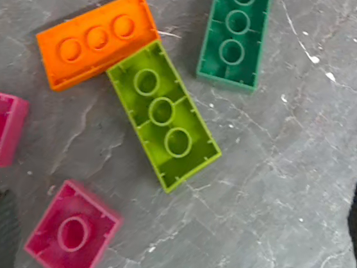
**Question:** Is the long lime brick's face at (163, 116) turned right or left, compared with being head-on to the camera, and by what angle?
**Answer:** Left by 9°

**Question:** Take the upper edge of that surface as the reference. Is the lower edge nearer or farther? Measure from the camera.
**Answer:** Nearer

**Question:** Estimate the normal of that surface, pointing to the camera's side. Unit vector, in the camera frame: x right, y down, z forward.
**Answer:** (-0.12, -0.12, -0.99)

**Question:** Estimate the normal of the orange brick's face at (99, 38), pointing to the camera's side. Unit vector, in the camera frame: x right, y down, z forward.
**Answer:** (0.03, 0.02, -1.00)

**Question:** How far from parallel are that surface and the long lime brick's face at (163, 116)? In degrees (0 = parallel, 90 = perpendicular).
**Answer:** 12°

